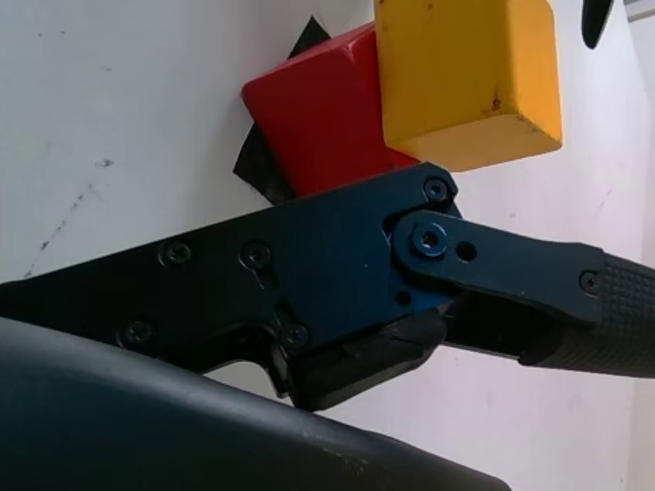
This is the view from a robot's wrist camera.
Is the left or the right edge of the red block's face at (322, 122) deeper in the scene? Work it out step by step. Normal (right, down, forward): (-0.52, 0.50, -0.70)
Result: The left edge.
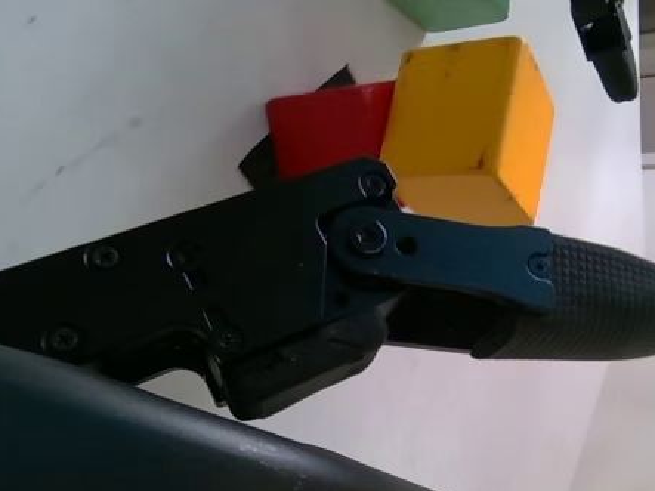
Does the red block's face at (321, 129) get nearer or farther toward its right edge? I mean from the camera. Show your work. Normal (right, down, forward): (-0.62, 0.24, -0.75)
Result: Nearer.
